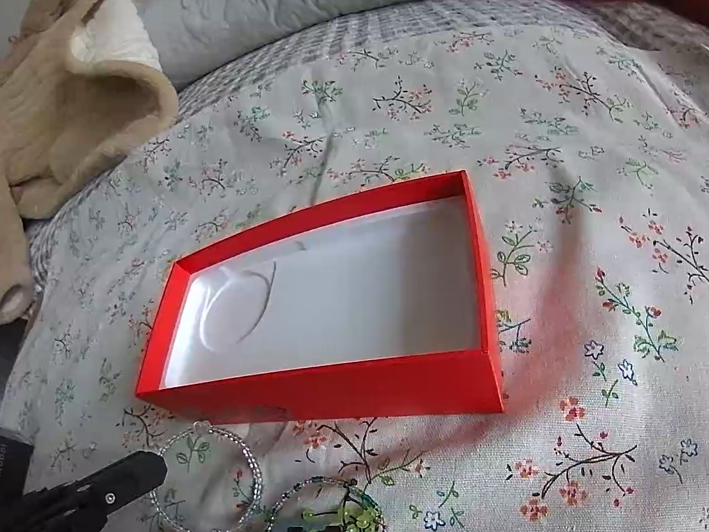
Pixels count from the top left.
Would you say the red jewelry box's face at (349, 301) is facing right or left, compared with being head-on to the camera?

Left

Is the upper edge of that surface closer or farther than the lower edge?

Farther

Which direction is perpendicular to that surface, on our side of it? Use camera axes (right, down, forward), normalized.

[-0.48, -0.54, -0.69]

